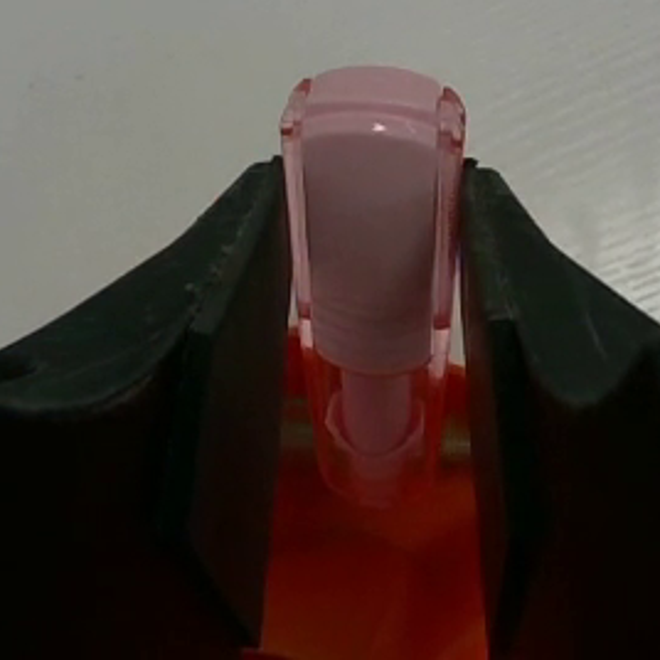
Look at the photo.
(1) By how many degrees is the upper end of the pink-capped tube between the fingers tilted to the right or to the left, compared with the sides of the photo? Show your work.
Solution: Ends: upper (x=368, y=67); lower (x=388, y=505)
Result: To the left by 3°.
